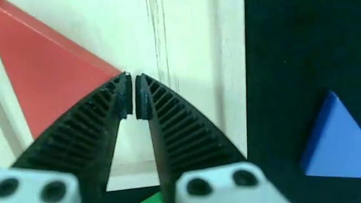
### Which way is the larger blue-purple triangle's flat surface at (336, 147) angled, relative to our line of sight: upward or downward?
down

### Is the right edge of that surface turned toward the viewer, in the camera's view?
no

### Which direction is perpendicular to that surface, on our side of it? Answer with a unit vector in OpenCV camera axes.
(0.11, 0.57, -0.81)

